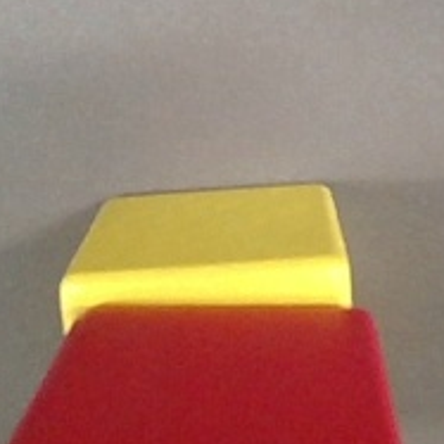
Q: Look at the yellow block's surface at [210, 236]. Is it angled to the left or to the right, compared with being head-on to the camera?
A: Left.
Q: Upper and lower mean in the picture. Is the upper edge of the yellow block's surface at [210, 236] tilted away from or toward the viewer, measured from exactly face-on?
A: Away.
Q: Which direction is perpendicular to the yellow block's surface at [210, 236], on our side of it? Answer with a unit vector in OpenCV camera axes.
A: [-0.08, -0.95, -0.30]
